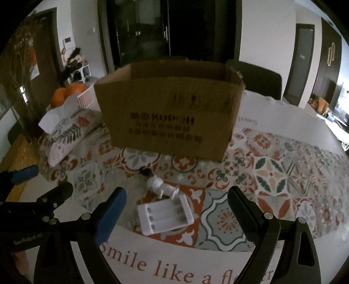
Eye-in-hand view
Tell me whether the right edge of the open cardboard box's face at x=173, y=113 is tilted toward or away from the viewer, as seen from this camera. Toward the viewer.
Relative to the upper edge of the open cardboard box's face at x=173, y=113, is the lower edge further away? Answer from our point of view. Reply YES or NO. YES
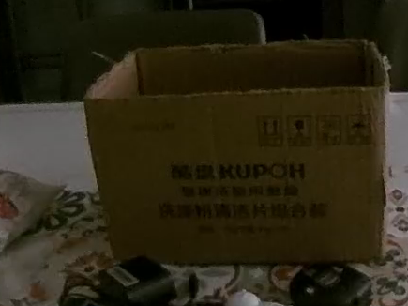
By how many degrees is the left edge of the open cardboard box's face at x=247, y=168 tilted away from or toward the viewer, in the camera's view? Away from the viewer by 8°.
